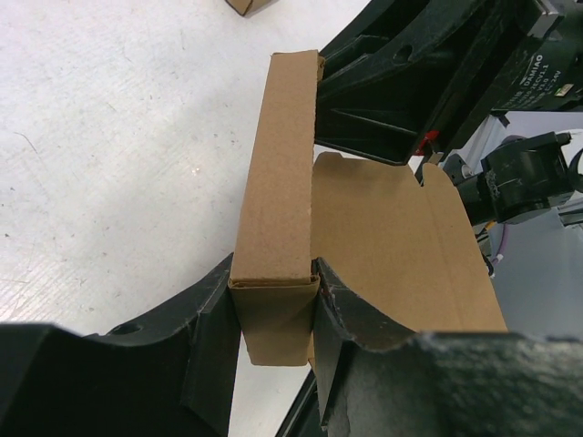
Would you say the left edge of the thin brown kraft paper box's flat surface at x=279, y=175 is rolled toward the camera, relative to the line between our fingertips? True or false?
false

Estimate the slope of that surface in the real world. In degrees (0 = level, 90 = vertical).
43 degrees

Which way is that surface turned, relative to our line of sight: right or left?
left

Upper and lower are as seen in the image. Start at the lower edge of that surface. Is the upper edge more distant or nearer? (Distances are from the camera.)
more distant

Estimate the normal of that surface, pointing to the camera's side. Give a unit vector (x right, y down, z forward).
[-0.14, -0.62, -0.77]

